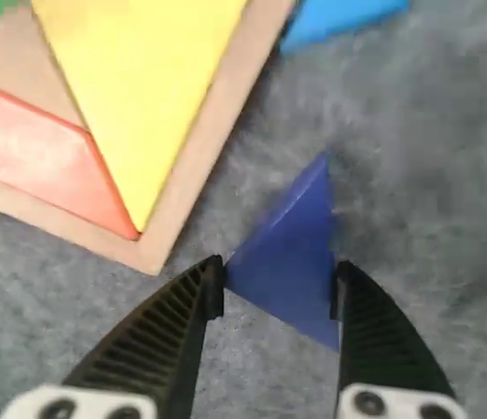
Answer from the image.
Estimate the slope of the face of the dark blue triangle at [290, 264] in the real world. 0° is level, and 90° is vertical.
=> 8 degrees
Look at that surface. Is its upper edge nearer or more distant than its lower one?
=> nearer
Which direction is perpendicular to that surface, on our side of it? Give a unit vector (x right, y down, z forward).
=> [-0.05, 0.47, -0.88]
